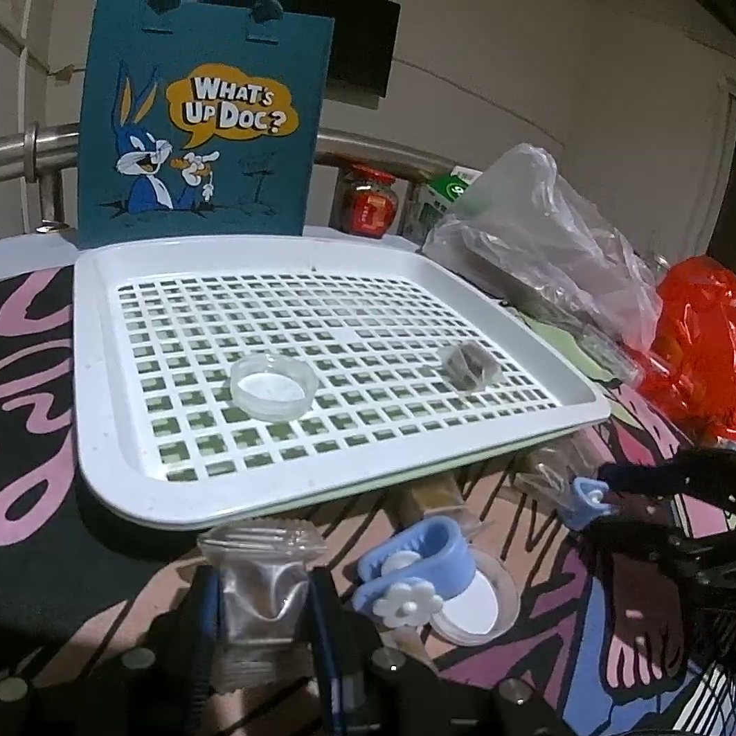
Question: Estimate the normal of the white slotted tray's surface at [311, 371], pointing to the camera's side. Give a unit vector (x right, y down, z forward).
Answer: x=0.27, y=-0.83, z=-0.49

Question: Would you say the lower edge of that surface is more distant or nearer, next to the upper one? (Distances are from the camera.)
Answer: nearer

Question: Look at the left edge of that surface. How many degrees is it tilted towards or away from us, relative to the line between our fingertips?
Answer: towards us by 6 degrees

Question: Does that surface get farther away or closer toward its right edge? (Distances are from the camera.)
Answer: farther away

